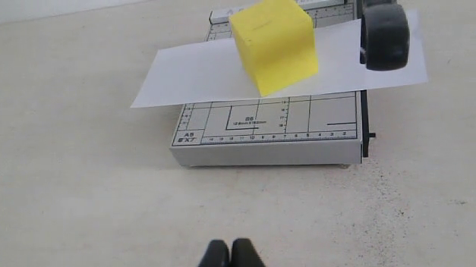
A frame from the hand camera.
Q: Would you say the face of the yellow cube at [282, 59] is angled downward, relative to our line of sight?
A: Yep
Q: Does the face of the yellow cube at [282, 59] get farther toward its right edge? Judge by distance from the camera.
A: Yep
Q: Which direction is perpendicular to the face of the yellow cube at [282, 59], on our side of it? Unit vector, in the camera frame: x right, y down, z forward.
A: (0.29, 0.63, -0.72)
